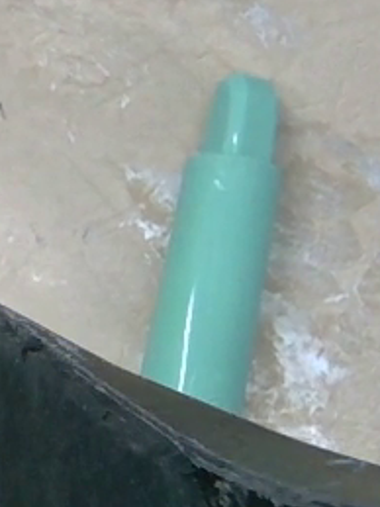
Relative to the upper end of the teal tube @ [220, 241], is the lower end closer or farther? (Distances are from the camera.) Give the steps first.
Ends: lower [189, 402]; upper [251, 75]
Axis, upper to lower (right, down, forward): [-0.17, 0.95, -0.27]
Result: Closer
